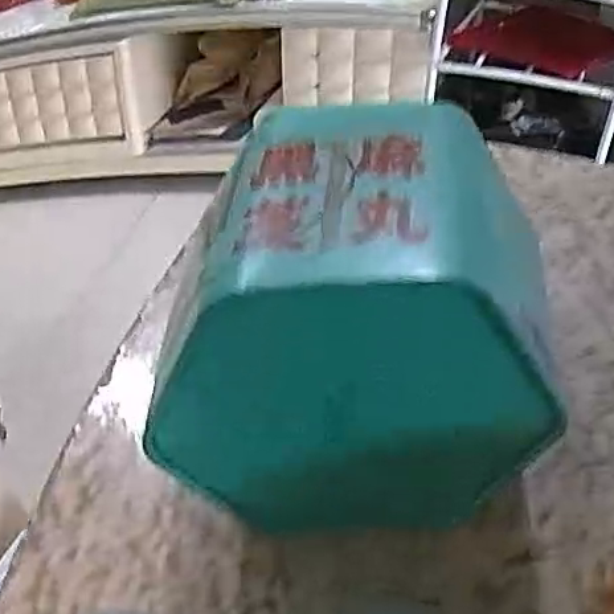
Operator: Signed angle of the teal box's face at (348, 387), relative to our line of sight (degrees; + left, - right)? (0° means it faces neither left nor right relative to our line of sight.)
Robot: 0
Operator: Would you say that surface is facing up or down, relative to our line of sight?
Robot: Down
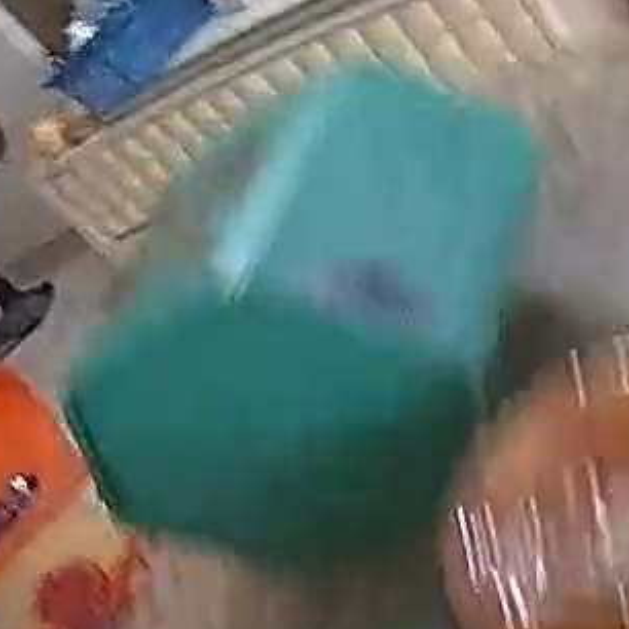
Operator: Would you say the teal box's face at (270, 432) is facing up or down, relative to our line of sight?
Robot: Down
